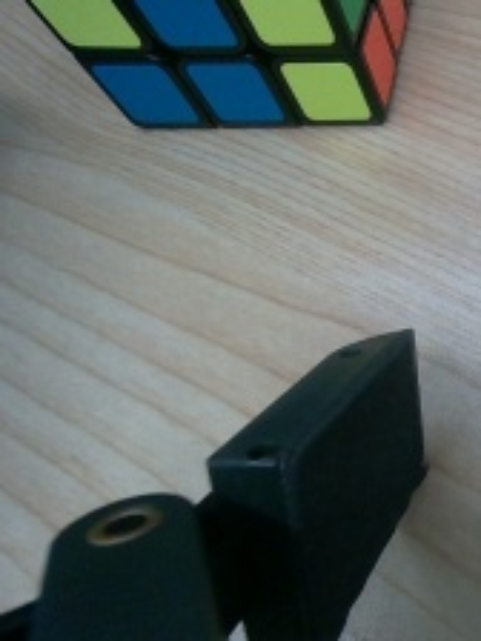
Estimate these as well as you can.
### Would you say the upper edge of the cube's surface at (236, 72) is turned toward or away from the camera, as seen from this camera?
toward

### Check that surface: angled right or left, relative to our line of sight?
left

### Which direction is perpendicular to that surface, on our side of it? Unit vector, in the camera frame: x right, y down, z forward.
(-0.23, 0.87, -0.43)

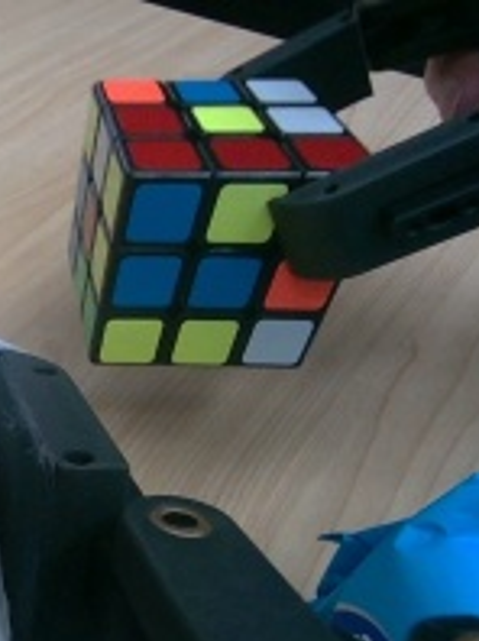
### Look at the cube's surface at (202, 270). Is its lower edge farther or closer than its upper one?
farther

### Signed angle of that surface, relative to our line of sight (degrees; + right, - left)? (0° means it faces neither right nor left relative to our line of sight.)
16

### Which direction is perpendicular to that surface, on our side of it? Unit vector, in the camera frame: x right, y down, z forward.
(0.25, 0.63, -0.74)

